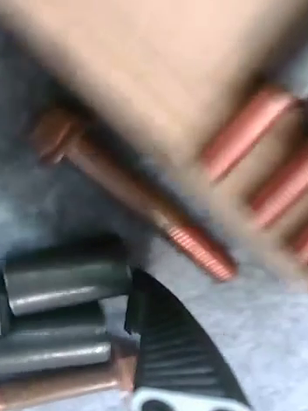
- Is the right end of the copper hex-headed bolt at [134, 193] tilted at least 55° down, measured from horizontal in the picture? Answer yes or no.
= No
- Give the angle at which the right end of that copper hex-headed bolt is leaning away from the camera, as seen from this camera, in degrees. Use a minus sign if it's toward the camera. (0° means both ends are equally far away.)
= 26
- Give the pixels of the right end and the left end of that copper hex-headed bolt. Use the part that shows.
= [235, 273] and [41, 119]
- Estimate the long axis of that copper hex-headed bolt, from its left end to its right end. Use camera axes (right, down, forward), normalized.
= x=0.69, y=0.57, z=0.45
